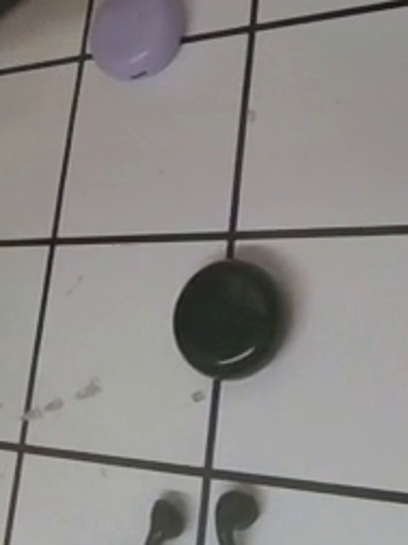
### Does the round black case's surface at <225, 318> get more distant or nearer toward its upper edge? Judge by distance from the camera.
more distant

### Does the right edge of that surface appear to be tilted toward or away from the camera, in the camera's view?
toward the camera

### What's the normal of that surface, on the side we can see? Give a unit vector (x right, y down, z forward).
x=-0.42, y=-0.26, z=-0.87

